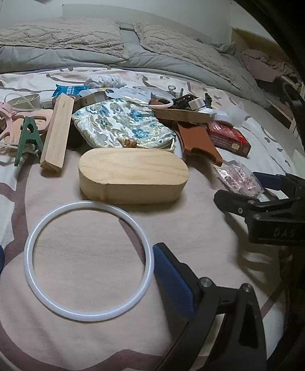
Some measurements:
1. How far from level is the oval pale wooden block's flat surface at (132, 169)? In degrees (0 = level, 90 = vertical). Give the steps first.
Normal (right, down, forward): [0.26, -0.66, -0.70]
Up: [0.30, -0.70, -0.64]
Result: 5 degrees.
